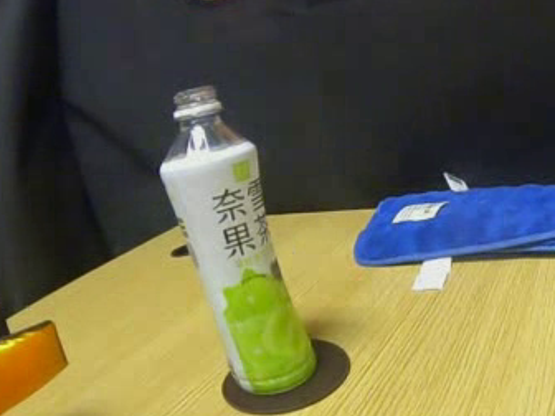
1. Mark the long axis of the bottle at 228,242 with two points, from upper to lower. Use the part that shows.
193,88 and 283,391
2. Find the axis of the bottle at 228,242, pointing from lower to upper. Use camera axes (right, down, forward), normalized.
(-0.22, -0.95, -0.23)
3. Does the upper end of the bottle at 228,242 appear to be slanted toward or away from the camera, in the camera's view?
toward
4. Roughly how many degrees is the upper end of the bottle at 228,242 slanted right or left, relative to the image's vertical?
left by 17°
